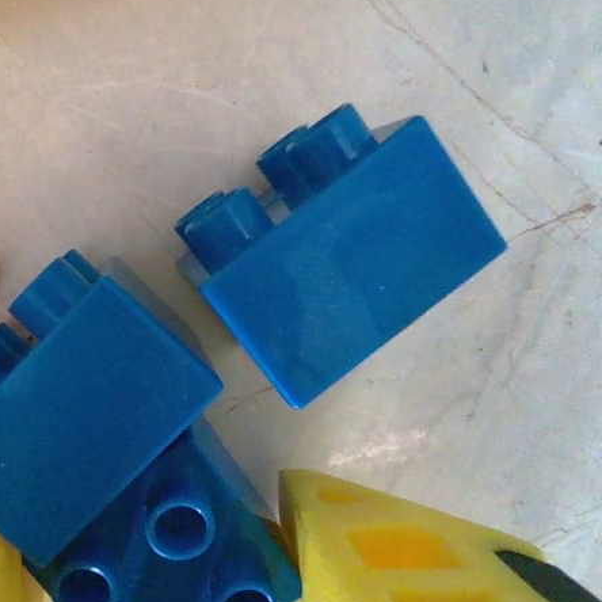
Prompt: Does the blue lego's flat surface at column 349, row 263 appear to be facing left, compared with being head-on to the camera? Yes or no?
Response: no

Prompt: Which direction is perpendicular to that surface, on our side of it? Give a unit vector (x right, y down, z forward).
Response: (0.30, 0.14, -0.94)

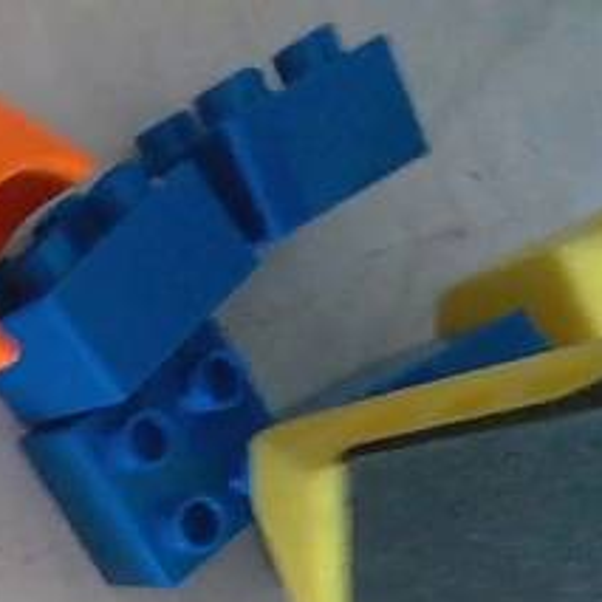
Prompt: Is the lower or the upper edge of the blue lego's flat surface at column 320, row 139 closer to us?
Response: lower

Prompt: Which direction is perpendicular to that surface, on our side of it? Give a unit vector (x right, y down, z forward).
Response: (0.61, -0.20, -0.76)

